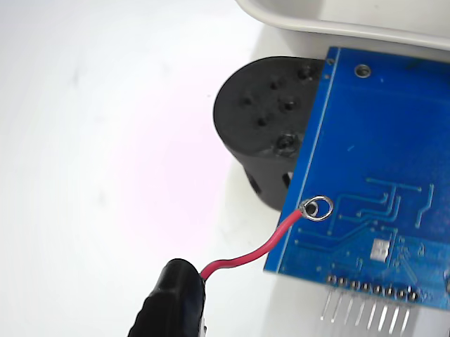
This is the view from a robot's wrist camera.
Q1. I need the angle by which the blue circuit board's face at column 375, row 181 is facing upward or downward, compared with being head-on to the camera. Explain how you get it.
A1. Normal (right, down, forward): [-0.28, -0.43, -0.86]
Result: Up by 24°

